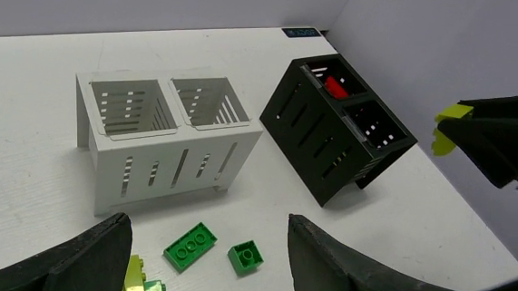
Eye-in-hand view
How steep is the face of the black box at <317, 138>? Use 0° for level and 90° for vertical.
90°
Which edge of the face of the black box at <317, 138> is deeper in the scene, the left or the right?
left
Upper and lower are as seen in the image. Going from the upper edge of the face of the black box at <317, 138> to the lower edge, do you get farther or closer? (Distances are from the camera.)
farther
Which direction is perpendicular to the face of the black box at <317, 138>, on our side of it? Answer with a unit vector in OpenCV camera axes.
x=-0.77, y=0.21, z=-0.61
